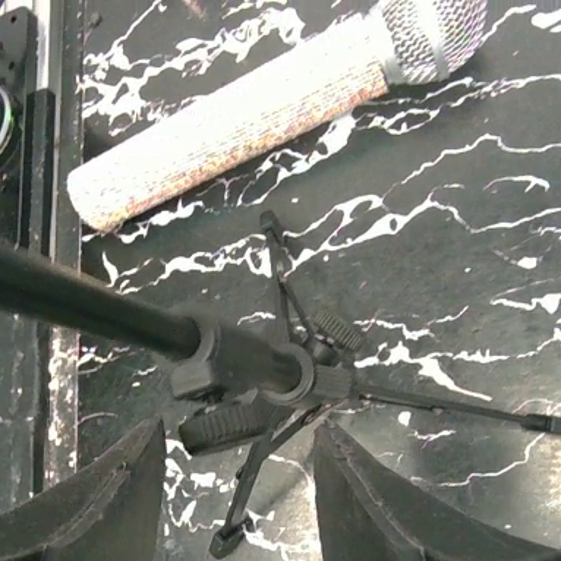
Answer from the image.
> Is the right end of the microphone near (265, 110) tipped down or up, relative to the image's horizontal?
Up
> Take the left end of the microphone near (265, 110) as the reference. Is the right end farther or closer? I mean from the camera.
Closer
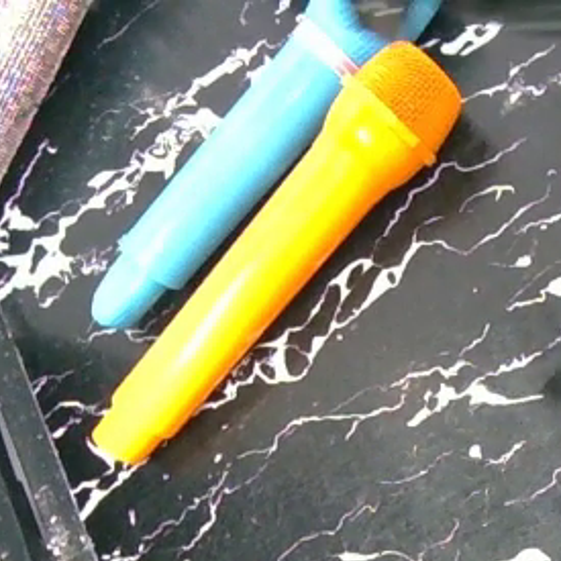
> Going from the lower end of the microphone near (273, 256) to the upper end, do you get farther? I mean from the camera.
Nope
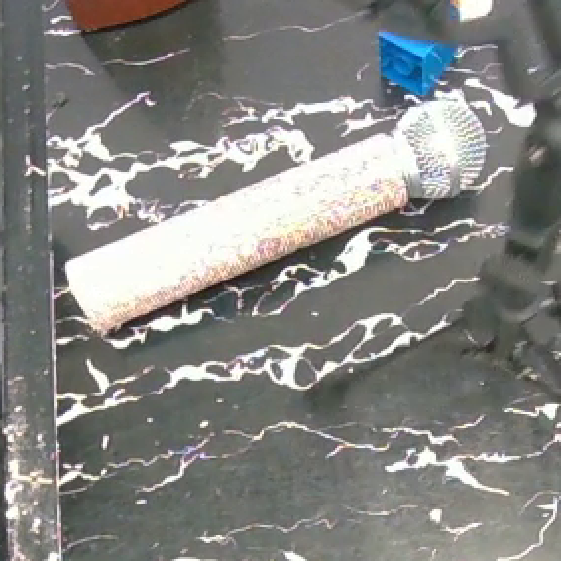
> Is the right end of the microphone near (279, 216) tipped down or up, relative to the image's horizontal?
Up
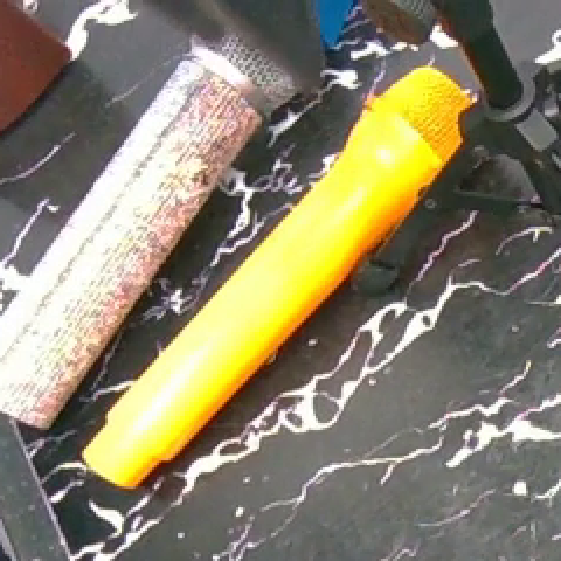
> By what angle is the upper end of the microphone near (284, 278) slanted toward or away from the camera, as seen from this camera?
Toward by 5 degrees
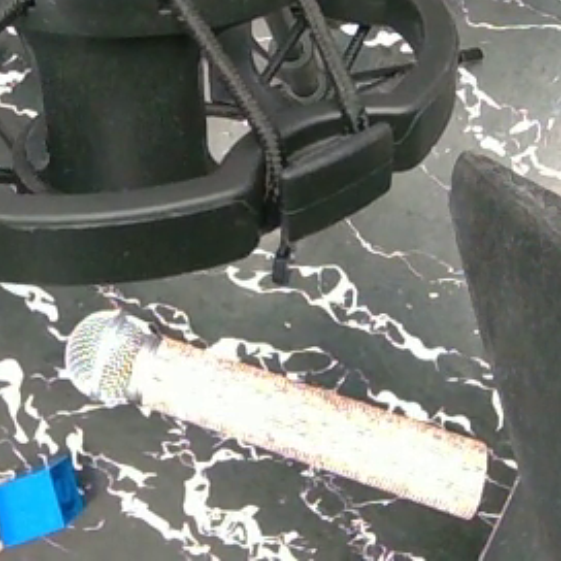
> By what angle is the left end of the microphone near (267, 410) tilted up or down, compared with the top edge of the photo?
Up by 19 degrees
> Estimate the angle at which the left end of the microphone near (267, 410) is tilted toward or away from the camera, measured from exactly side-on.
Away by 2 degrees
